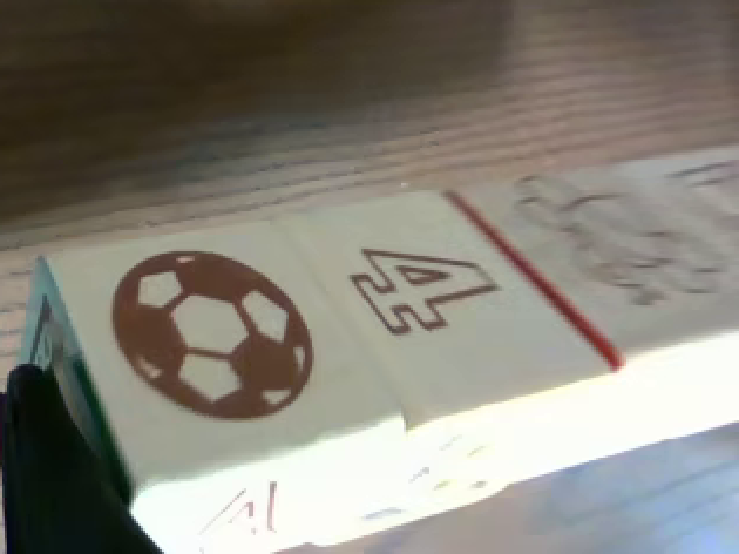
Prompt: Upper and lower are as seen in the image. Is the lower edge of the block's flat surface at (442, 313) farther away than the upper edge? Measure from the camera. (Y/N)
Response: N

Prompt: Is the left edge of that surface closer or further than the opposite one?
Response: closer

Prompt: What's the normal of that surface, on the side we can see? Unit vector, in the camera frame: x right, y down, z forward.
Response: x=0.40, y=-0.66, z=-0.64

